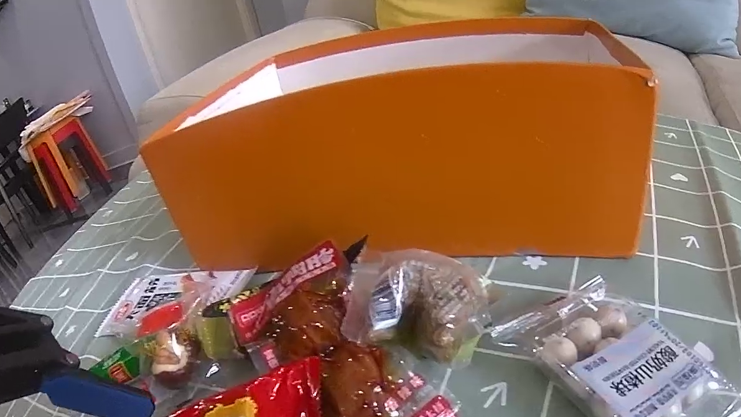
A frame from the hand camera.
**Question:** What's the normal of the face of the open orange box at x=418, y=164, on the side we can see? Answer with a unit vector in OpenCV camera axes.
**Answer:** [-0.22, 0.52, -0.82]

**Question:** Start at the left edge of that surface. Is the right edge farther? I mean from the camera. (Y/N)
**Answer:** N

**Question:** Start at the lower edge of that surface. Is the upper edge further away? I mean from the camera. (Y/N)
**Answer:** N

